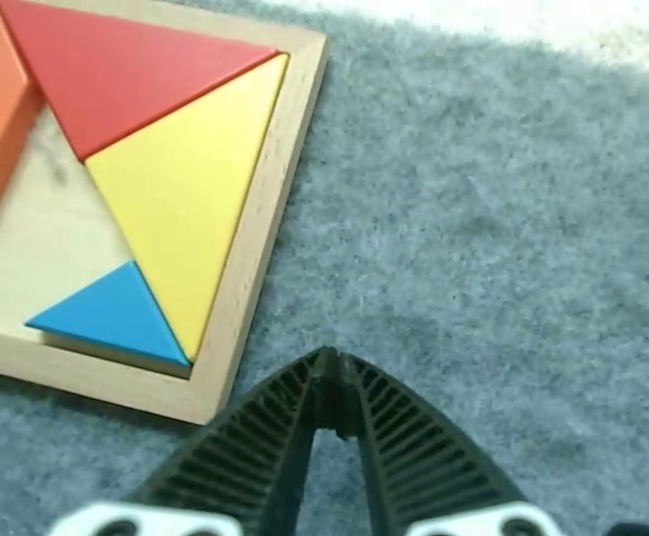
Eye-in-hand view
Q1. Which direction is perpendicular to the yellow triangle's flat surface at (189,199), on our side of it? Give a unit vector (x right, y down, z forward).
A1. (-0.08, -0.21, -0.98)

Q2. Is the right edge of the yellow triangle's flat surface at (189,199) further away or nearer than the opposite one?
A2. nearer

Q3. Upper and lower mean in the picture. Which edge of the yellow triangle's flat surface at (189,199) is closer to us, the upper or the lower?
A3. the lower edge

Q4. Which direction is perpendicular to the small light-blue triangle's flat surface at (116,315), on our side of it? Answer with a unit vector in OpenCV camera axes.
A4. (-0.08, -0.20, -0.98)

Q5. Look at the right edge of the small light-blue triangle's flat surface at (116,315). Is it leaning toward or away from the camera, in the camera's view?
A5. toward the camera

